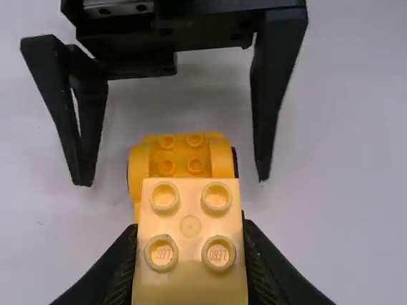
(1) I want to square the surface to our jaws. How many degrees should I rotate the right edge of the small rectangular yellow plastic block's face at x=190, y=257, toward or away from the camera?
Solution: turn it 1 deg away from the camera
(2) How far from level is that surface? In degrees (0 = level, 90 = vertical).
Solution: 7 deg
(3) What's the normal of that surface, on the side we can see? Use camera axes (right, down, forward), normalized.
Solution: [0.02, -0.39, -0.92]
